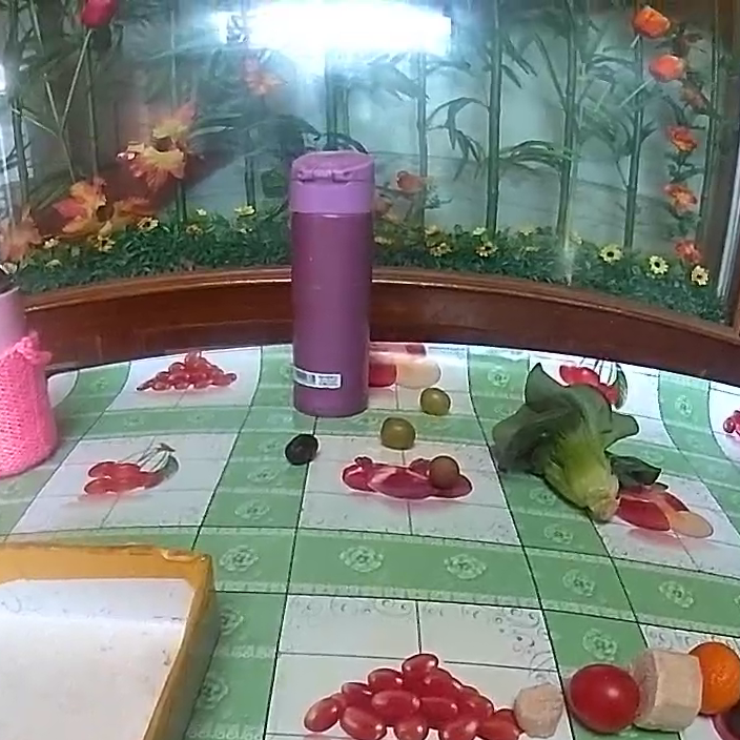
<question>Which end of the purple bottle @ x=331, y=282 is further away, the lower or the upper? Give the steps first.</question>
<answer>Ends: upper x=328, y=151; lower x=332, y=416
Axis, lower to upper (right, down, forward): (0.03, -0.95, -0.32)
Result: The lower end.</answer>
